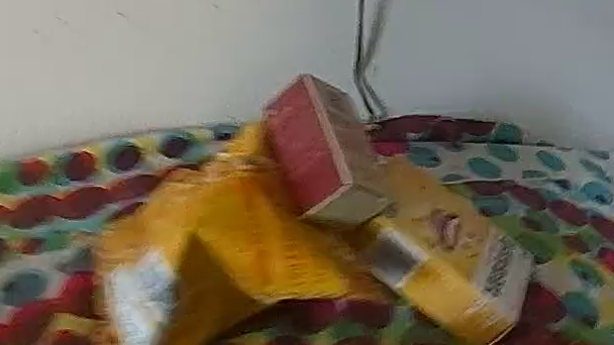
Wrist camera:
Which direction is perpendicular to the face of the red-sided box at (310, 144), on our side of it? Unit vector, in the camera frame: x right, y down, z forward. (-0.66, -0.27, -0.70)
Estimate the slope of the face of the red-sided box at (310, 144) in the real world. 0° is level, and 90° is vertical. 56 degrees
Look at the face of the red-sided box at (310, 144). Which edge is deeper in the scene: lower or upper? Upper
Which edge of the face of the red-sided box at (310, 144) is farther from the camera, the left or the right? Left
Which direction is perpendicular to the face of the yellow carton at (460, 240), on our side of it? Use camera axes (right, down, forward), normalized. (0.37, -0.69, -0.63)
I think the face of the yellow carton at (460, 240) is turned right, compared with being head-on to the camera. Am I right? Yes
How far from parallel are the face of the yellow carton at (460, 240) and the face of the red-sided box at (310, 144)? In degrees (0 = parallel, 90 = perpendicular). 68 degrees
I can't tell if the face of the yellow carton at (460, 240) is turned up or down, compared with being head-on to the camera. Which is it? Up
